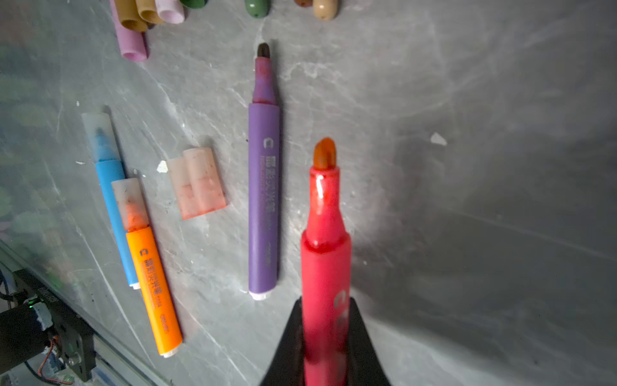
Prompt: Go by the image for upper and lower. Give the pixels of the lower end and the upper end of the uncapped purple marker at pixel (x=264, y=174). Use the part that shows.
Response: (x=264, y=299) and (x=265, y=43)

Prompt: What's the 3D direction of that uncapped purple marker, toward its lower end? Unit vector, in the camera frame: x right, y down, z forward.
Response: [-0.04, 0.98, 0.21]

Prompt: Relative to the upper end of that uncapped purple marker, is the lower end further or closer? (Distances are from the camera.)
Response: further

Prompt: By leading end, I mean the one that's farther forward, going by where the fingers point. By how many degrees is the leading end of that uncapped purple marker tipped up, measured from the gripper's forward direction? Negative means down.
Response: 74

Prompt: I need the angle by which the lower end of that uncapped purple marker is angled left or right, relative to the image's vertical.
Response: 0 deg

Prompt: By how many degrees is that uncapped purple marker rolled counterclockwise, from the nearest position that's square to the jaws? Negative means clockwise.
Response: -3

